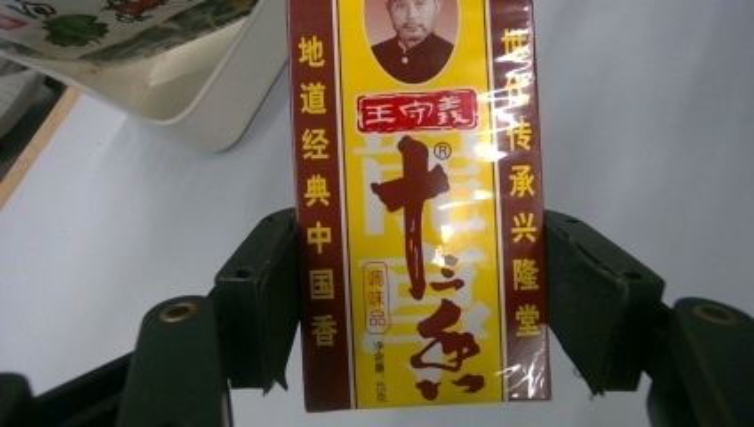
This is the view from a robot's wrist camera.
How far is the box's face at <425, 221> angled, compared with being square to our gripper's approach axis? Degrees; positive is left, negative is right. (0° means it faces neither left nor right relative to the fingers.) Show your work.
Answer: Normal (right, down, forward): x=-0.01, y=0.00, z=-1.00
Fingers: x=0.00, y=-0.30, z=0.95
Result: 1
